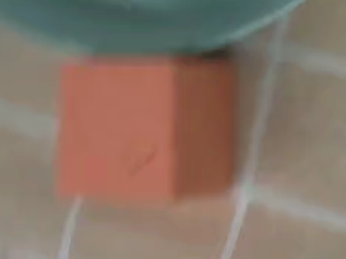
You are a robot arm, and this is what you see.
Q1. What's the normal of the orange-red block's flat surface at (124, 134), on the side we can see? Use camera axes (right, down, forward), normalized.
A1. x=-0.45, y=0.02, z=-0.89

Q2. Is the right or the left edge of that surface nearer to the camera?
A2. The right edge.

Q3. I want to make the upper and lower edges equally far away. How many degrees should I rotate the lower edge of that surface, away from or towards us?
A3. Turn it 1 deg towards us.

